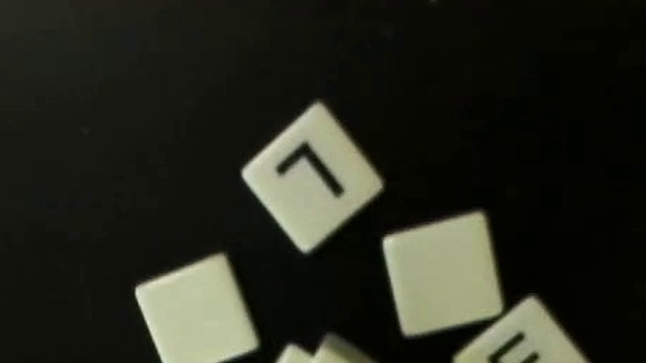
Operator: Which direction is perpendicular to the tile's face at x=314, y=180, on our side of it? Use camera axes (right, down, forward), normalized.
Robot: x=-0.09, y=-0.01, z=-1.00
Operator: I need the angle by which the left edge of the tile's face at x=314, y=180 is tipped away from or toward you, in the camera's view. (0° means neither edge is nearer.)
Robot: 5 degrees away from me.
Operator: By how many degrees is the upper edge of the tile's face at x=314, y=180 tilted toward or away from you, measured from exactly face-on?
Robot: 1 degree away from me.
